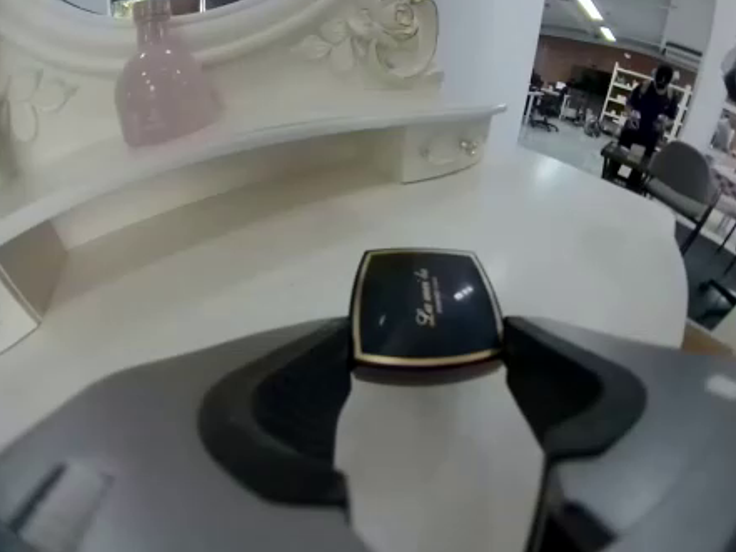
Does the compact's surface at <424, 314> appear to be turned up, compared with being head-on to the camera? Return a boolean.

true

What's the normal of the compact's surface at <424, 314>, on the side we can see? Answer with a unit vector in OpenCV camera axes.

x=-0.13, y=-0.60, z=-0.79

